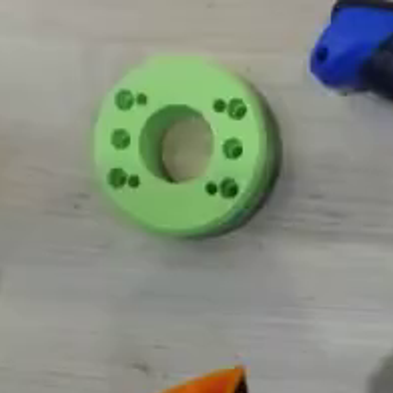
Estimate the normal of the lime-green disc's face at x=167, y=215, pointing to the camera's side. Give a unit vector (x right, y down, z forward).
x=-0.40, y=-0.16, z=-0.90
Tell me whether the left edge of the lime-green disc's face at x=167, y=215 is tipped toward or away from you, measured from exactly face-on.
away from me
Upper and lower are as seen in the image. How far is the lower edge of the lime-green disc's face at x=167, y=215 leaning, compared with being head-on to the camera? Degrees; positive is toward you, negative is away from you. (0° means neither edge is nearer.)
9
